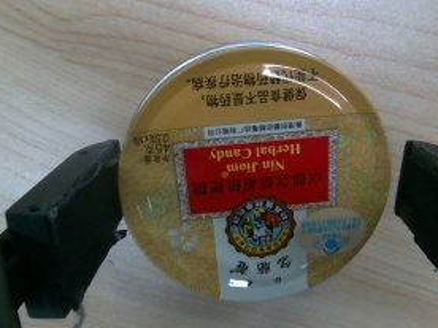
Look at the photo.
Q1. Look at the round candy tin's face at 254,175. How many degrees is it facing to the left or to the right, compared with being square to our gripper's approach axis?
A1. 3 degrees right

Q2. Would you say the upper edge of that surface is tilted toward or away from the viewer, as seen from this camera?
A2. toward

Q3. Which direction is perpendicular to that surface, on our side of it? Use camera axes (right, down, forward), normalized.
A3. x=0.02, y=0.34, z=-0.94

